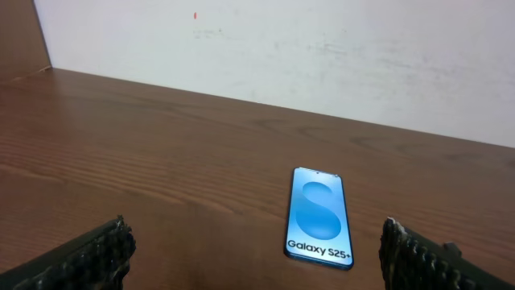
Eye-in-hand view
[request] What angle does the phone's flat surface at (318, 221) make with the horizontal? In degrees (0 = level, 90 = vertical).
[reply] 1°.
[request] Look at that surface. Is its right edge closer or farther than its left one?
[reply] Farther.
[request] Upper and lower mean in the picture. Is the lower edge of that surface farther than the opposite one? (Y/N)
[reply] N
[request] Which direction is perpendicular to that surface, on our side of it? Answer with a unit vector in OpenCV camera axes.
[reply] (0.13, -0.83, -0.53)
